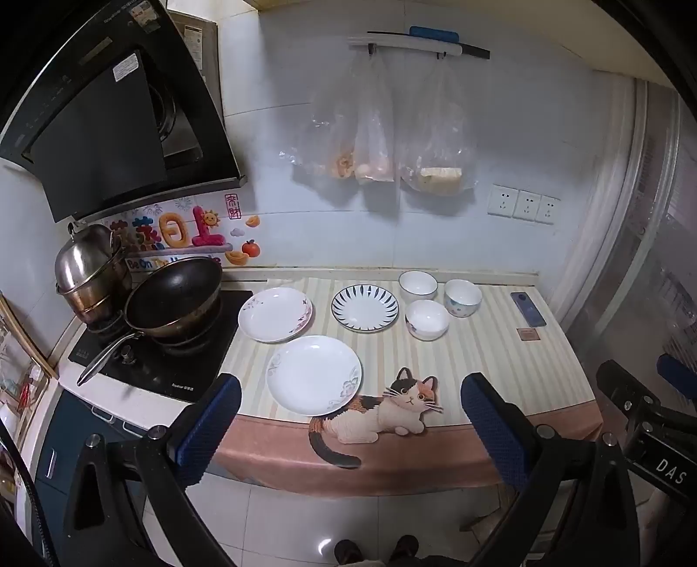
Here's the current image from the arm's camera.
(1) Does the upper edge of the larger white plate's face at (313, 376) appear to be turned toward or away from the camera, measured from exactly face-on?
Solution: Away from the camera.
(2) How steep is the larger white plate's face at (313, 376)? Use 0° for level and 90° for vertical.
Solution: 1 deg.
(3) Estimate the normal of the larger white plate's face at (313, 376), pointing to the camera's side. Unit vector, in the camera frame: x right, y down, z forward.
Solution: [-0.01, -0.77, -0.64]
